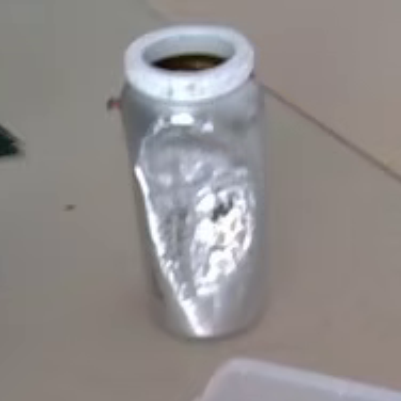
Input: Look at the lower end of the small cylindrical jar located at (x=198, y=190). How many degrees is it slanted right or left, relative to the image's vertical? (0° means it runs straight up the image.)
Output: right by 6°
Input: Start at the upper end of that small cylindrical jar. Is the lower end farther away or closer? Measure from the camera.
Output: farther away
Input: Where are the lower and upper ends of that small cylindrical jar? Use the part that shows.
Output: (x=213, y=338) and (x=182, y=26)
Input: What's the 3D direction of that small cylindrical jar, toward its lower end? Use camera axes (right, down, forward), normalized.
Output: [0.09, 0.91, 0.41]
